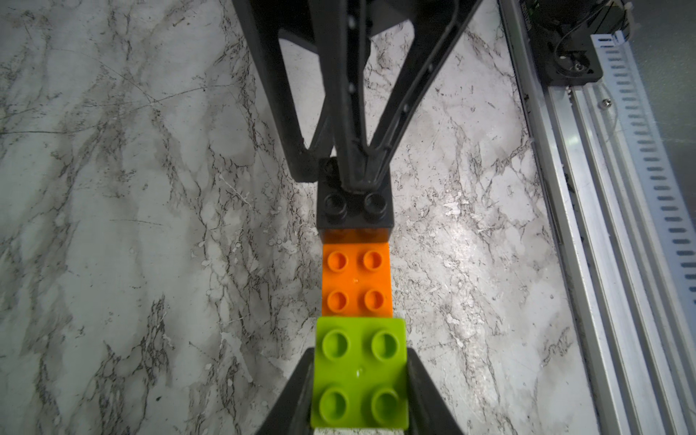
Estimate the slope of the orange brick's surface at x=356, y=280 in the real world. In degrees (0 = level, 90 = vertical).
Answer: 3 degrees.
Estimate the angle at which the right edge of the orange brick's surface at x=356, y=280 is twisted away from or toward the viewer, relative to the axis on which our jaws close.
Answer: 1 degree away from the viewer.
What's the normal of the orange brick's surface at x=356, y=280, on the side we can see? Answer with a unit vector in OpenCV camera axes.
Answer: (-0.02, -0.34, -0.94)
